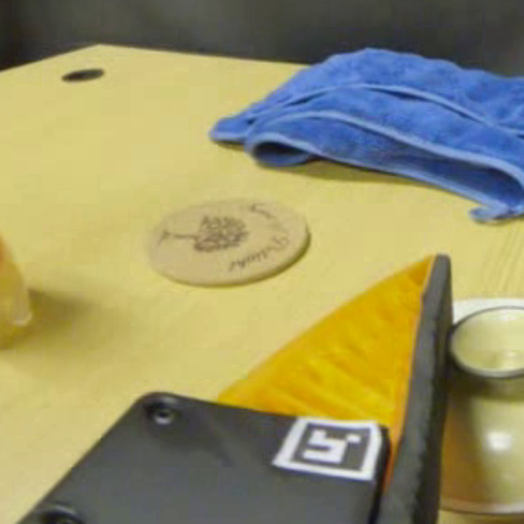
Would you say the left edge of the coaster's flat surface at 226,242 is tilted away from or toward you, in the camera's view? away from me
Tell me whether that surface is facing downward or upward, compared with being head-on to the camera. upward
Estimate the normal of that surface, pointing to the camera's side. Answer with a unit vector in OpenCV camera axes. (-0.18, -0.80, -0.57)
